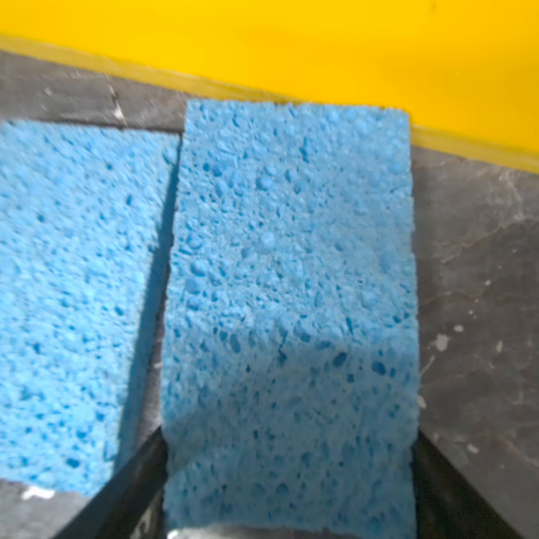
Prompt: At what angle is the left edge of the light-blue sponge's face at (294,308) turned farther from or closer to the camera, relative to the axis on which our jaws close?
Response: 2° farther from the camera

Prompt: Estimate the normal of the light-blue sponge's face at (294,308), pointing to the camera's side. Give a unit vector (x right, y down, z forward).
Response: x=-0.08, y=-0.23, z=-0.97

